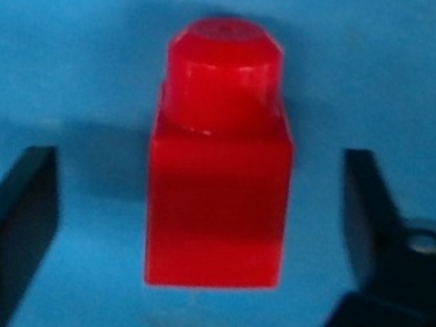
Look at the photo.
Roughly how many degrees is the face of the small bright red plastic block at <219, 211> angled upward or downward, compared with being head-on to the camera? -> Down by 33 degrees.
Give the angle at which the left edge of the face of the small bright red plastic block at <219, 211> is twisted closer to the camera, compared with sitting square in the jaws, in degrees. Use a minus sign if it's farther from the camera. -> 1
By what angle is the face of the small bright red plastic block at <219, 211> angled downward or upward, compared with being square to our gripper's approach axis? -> Down by 7 degrees.
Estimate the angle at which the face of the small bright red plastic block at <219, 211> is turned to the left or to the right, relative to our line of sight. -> 0 degrees.
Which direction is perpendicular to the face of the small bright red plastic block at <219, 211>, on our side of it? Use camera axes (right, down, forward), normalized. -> [-0.01, 0.49, -0.87]
